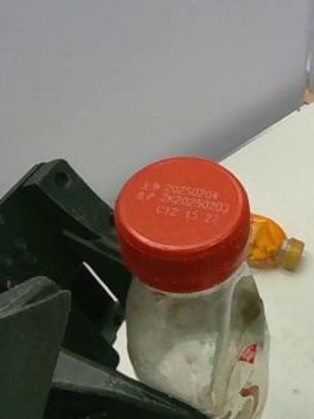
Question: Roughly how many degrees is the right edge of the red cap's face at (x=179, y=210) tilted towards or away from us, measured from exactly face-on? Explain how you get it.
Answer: Normal (right, down, forward): (-0.11, -0.55, -0.83)
Result: towards by 5°

